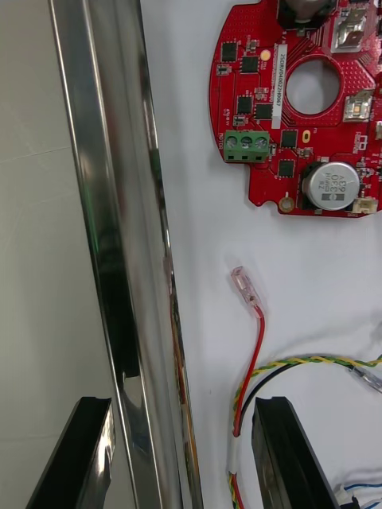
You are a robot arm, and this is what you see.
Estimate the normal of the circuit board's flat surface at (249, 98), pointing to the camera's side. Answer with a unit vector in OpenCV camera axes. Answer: [-0.16, 0.24, -0.96]
